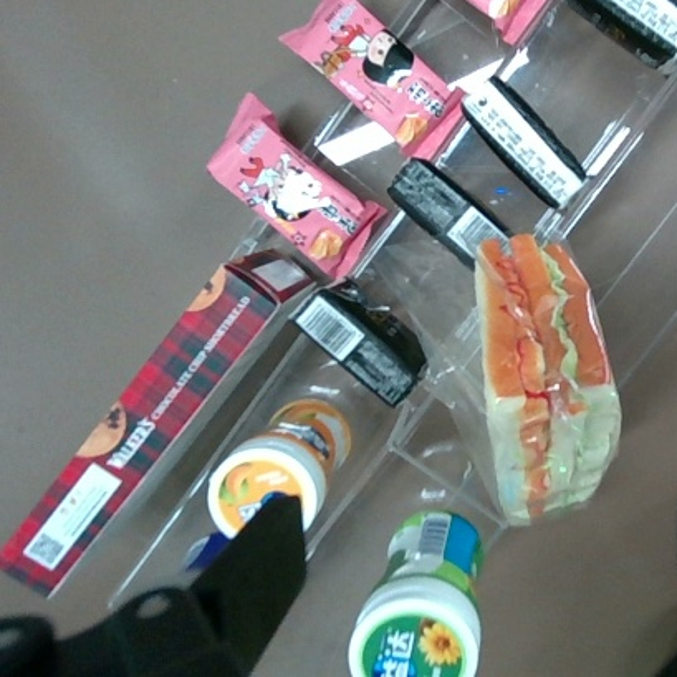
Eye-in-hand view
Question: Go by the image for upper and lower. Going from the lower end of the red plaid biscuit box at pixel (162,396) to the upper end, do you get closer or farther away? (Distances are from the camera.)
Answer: Closer

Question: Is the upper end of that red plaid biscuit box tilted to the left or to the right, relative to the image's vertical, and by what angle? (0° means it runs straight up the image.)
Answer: 38 degrees to the right

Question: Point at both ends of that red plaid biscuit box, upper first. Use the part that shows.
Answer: (276,252) and (15,581)

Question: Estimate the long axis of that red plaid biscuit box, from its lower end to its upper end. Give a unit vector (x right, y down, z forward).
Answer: (0.58, -0.74, -0.34)

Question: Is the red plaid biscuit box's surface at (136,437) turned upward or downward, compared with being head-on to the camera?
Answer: Downward

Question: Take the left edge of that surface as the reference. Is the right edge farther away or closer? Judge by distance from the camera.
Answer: Closer

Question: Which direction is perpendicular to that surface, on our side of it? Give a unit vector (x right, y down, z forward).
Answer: (-0.24, 0.25, -0.94)

